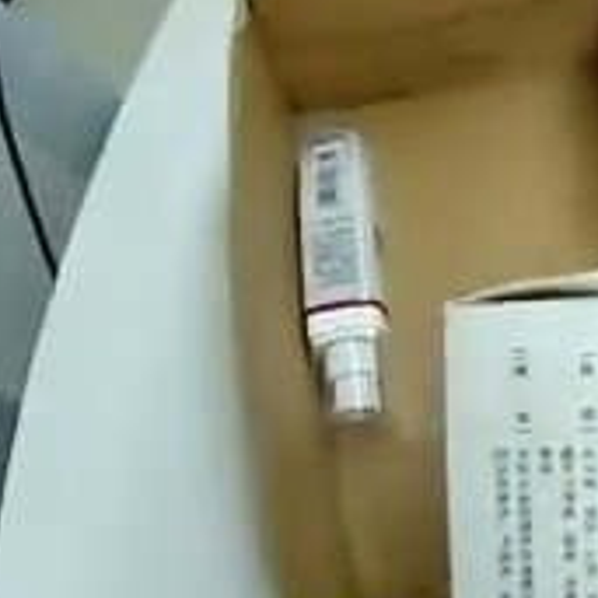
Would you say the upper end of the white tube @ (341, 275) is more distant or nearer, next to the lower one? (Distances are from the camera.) more distant
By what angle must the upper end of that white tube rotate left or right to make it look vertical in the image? turn it 3 deg right
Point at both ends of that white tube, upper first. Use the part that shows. (335, 130) and (352, 420)
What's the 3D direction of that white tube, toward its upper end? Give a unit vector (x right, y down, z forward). [-0.04, -0.92, 0.40]
